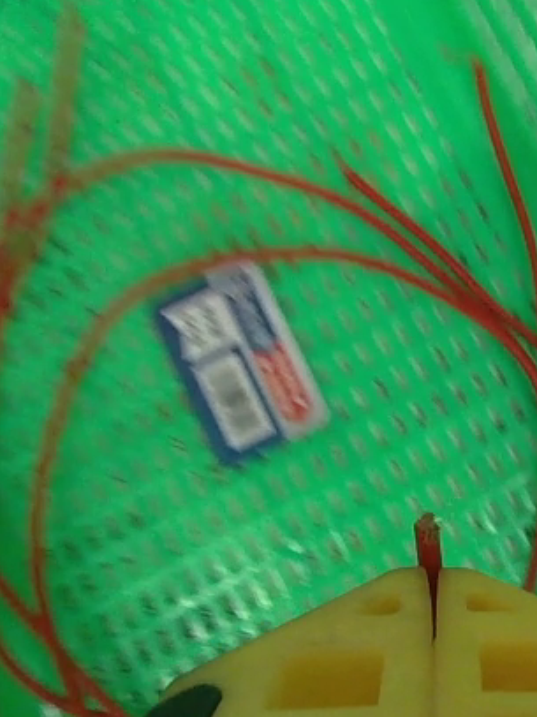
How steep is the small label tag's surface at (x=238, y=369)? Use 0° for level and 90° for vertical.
0°
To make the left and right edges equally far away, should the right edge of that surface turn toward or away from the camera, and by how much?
Turn it away from the camera by 12°
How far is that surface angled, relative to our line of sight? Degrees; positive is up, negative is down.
4
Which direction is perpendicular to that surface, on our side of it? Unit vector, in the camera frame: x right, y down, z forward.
(-0.17, -0.09, -0.98)
